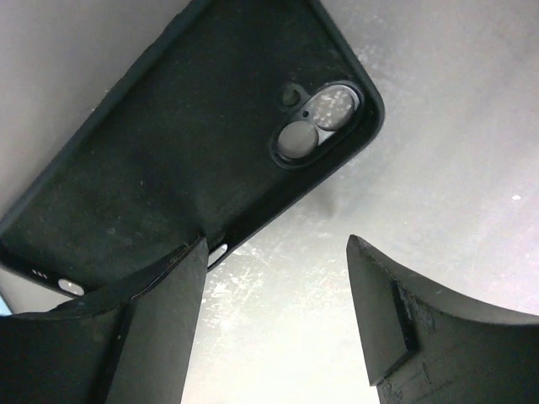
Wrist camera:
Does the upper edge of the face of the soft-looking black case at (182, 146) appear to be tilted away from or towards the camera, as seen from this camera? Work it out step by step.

Normal (right, down, forward): (0.17, 0.58, -0.80)
Result: Towards

